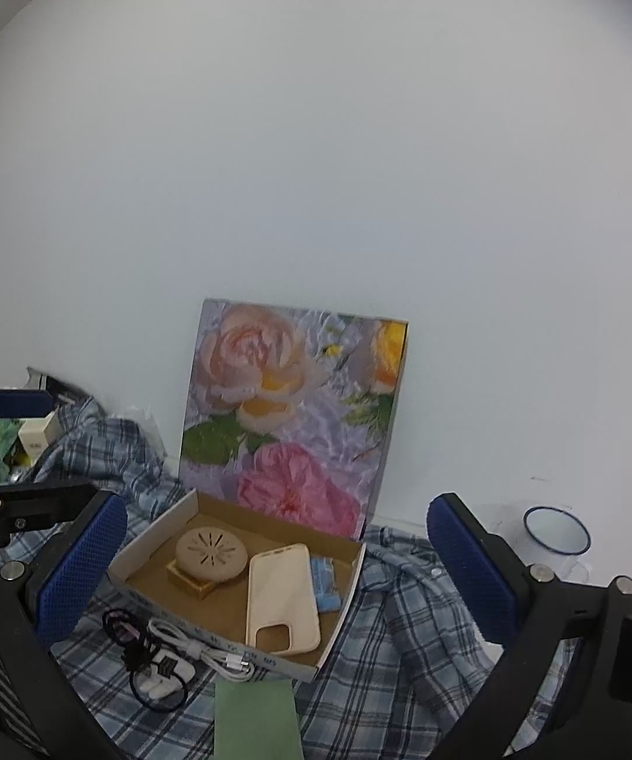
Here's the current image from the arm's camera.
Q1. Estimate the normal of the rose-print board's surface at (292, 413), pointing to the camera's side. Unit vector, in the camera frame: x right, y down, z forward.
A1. [-0.30, -0.01, -0.95]

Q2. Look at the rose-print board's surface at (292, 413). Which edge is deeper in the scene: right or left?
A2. the left edge

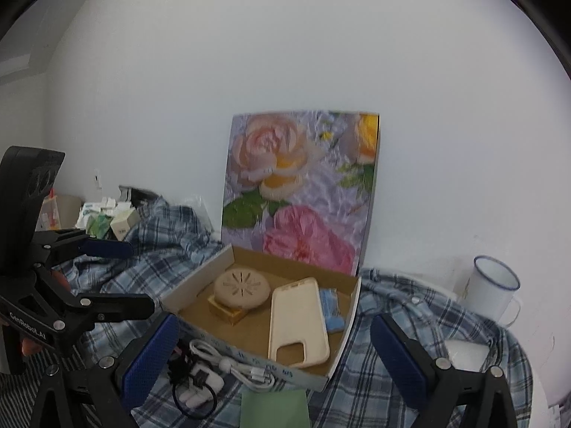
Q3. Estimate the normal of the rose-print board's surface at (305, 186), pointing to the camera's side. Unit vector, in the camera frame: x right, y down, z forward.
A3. [-0.43, 0.06, -0.90]

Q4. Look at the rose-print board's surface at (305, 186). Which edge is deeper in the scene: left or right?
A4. the left edge

